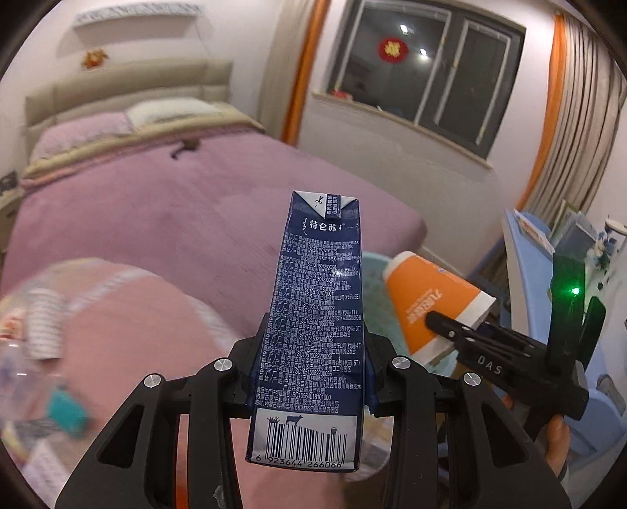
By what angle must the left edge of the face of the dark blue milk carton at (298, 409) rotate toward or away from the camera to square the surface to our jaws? Turn it 1 deg away from the camera.
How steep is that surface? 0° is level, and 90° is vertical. 14 deg.
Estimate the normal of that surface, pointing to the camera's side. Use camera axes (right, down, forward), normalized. x=0.03, y=-0.67, z=-0.74
